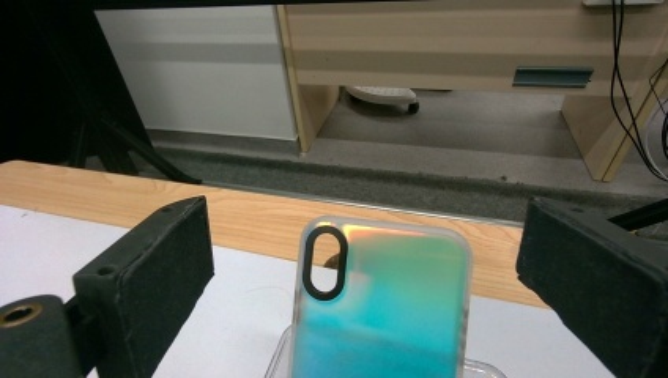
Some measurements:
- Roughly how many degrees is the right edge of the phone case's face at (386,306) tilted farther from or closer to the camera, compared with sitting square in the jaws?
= Closer by 13°
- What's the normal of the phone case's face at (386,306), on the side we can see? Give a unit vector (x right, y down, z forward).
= x=-0.21, y=-0.02, z=-0.98
